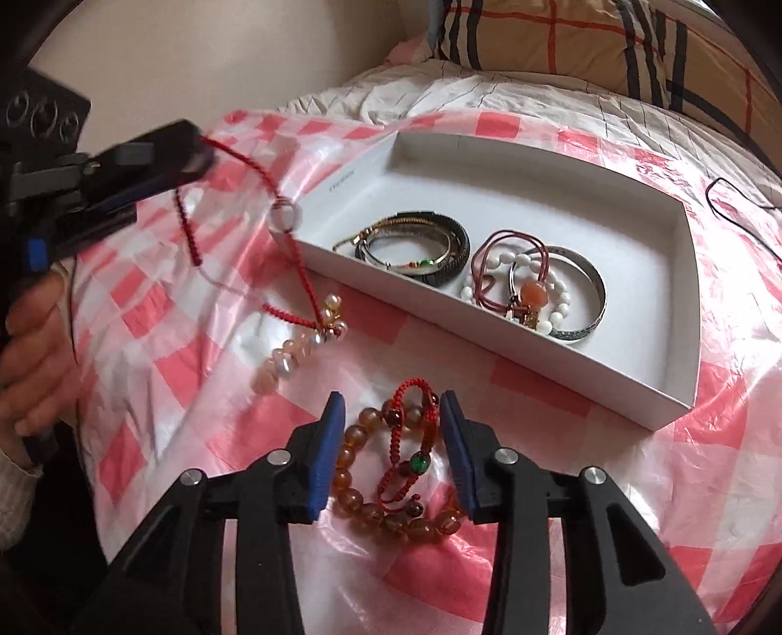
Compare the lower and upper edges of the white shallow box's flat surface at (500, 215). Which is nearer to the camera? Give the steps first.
Normal (right, down, forward): x=-0.23, y=-0.56, z=-0.80
Result: The lower edge.
